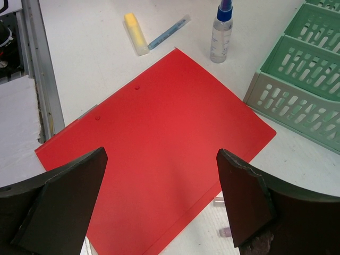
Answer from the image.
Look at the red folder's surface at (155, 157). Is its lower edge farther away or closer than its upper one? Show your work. Normal (right, down, forward): [-0.05, -0.39, -0.92]
Result: Closer.
